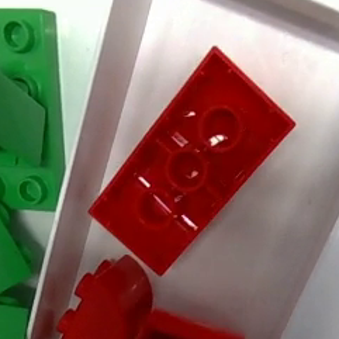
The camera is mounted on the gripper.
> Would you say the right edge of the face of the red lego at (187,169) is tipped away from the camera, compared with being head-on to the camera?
No.
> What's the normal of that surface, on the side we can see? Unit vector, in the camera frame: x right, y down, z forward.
[-0.22, 0.10, -0.97]
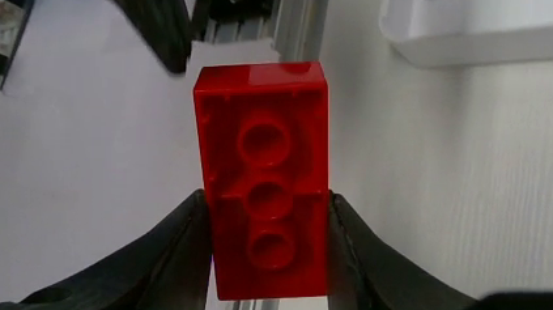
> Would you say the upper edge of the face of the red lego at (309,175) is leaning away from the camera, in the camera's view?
No.
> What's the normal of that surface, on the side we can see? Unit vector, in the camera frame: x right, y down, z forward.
[0.00, 0.43, -0.90]
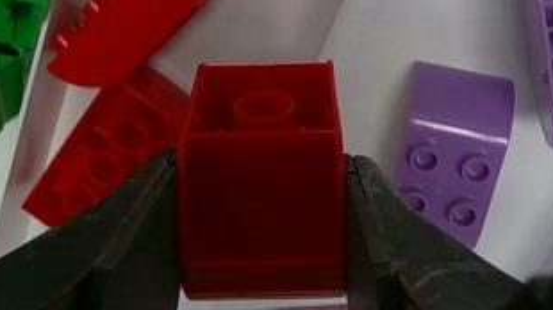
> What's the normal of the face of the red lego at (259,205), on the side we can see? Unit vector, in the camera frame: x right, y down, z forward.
[-0.03, 0.05, -1.00]
